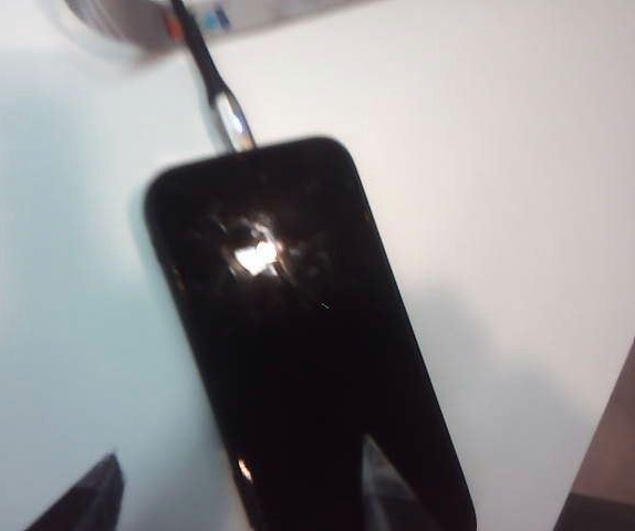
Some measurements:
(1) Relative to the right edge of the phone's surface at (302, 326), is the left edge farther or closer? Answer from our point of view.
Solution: Closer
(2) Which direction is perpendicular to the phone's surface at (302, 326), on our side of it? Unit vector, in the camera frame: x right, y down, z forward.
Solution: x=0.51, y=-0.08, z=-0.86
